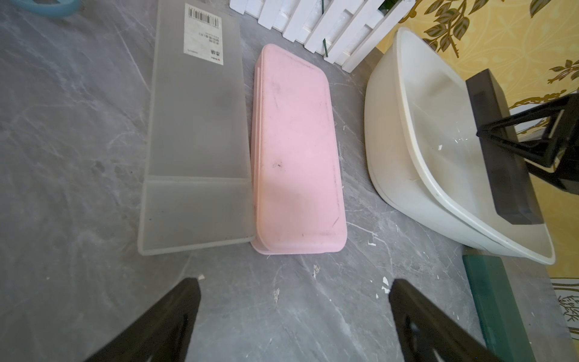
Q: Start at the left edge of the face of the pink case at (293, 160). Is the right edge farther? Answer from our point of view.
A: yes
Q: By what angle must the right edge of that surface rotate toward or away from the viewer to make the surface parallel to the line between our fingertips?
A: turn it 29° toward the viewer
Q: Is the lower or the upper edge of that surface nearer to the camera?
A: lower
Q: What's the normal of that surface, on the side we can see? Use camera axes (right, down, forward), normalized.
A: (0.47, -0.32, -0.83)
